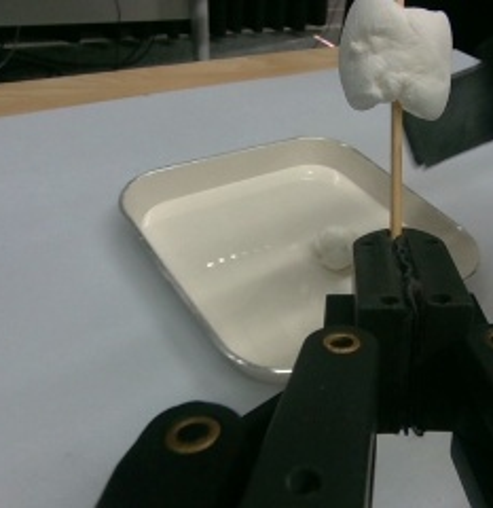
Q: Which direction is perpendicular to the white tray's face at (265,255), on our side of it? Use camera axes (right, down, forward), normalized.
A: (0.02, -0.73, -0.68)
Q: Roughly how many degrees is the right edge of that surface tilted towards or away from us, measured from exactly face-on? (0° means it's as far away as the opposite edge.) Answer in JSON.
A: {"direction": "away", "degrees": 4}
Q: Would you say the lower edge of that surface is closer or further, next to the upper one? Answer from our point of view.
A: Closer.
